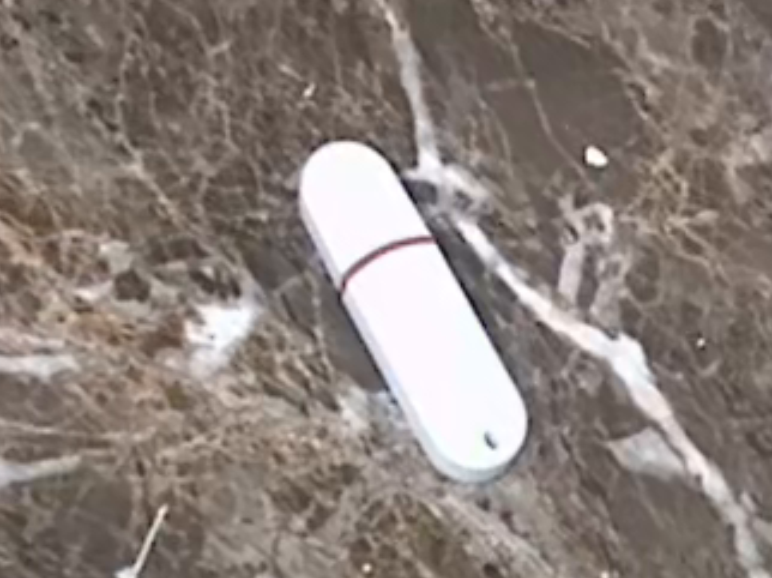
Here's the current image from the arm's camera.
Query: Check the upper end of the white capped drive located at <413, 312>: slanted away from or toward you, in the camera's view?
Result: away from me
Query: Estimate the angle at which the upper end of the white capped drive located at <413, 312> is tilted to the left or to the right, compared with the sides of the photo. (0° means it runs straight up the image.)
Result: to the left by 28°
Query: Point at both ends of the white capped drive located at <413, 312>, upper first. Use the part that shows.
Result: <325, 144> and <499, 476>
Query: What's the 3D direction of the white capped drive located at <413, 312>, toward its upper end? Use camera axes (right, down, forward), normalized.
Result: (-0.45, -0.82, 0.34)
